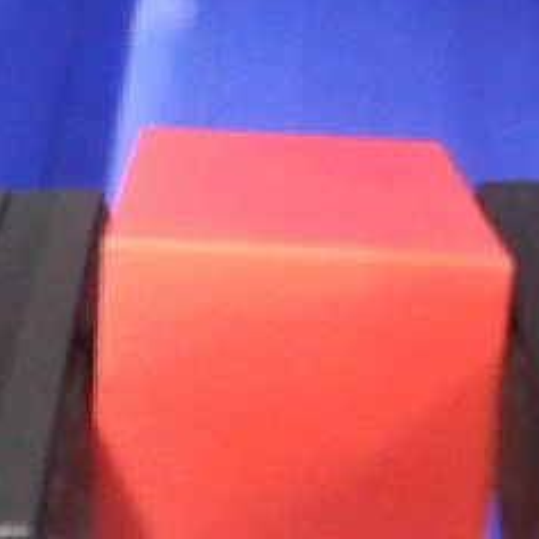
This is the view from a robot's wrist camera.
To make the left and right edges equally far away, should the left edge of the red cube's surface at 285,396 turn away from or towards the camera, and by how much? turn it 3 deg away from the camera
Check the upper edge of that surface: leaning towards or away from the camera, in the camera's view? towards the camera
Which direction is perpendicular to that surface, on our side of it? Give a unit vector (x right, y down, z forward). x=0.03, y=0.38, z=-0.93
